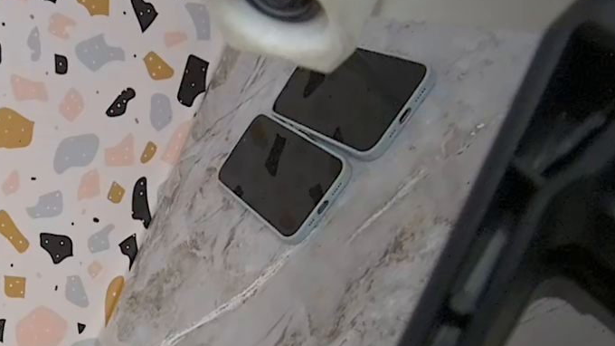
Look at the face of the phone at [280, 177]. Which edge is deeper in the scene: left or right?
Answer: Left.
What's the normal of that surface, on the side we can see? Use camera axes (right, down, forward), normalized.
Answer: (-0.61, -0.48, -0.63)
